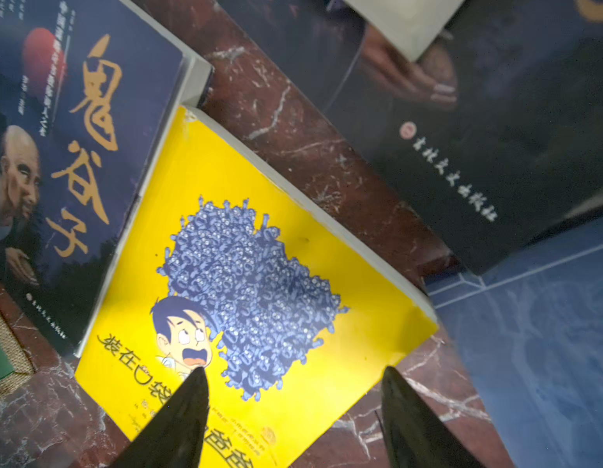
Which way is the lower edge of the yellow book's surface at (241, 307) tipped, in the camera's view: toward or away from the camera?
away from the camera

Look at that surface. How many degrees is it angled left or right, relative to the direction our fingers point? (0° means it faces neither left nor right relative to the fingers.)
left by 20 deg

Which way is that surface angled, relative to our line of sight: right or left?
left

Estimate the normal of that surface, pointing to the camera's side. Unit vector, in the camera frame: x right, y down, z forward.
(-0.30, 0.22, -0.93)

